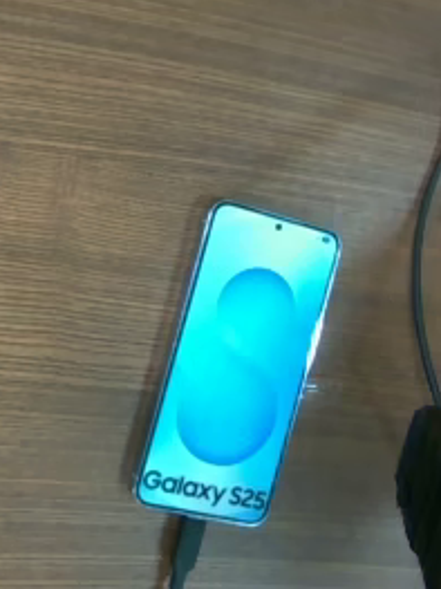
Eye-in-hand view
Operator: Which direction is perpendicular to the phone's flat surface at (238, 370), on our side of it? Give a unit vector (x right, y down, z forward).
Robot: [0.41, 0.17, -0.90]
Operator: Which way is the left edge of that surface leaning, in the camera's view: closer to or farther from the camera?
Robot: closer
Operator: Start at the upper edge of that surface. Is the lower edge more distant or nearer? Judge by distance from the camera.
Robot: more distant
